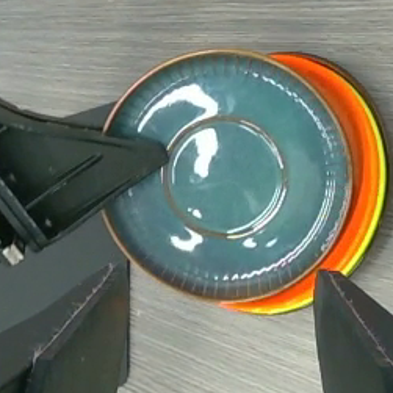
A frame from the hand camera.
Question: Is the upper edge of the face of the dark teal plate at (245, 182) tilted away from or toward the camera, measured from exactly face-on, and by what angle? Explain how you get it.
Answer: Normal (right, down, forward): x=-0.35, y=0.13, z=-0.93
Result: 7 deg toward the camera

